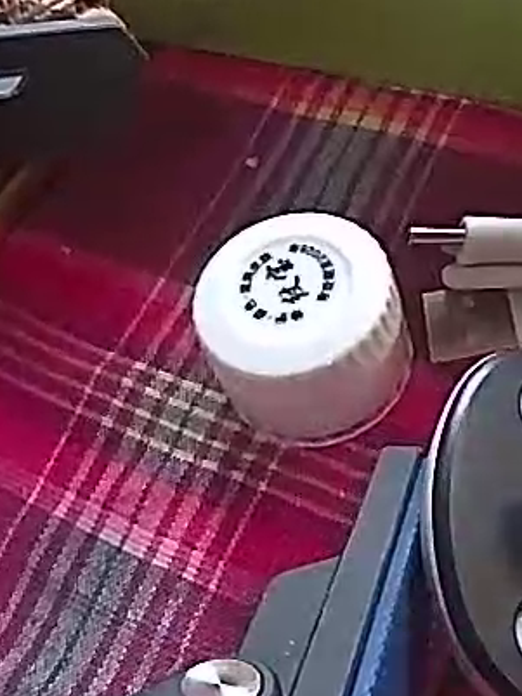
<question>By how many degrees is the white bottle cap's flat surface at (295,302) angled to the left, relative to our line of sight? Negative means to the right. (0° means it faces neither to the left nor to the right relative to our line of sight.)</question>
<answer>17</answer>
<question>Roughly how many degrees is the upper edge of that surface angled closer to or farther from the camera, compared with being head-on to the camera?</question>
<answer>farther by 36°</answer>
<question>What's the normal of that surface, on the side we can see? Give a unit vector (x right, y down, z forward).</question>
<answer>x=-0.27, y=-0.53, z=-0.80</answer>
